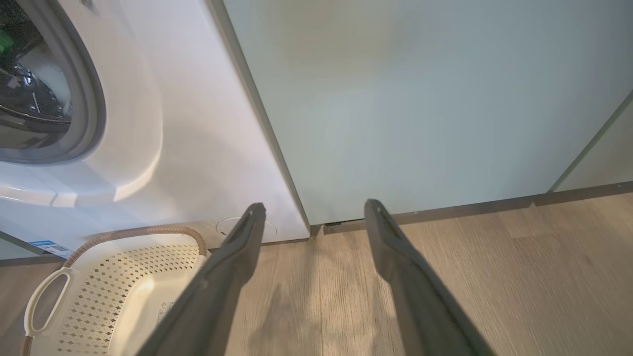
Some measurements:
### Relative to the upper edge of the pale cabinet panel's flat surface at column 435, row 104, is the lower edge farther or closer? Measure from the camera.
Farther

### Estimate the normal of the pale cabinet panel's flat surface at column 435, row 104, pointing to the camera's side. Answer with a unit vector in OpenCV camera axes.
(0.06, 0.77, -0.63)

